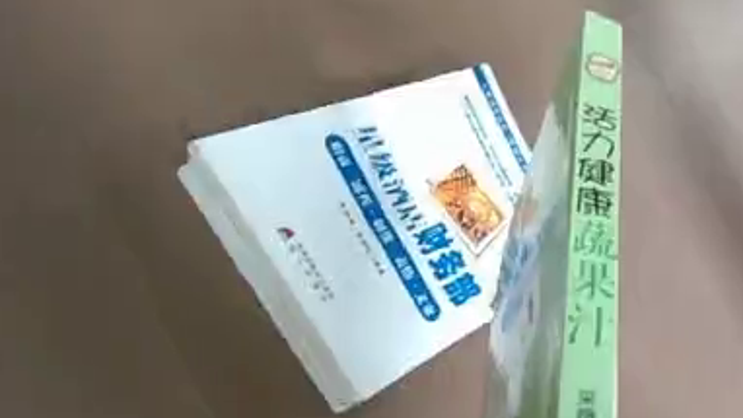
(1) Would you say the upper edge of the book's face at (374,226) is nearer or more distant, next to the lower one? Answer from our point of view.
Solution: More distant.
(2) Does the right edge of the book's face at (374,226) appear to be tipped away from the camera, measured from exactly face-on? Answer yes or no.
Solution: Yes.
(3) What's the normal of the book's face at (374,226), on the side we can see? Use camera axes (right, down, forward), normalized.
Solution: [0.45, -0.37, -0.81]
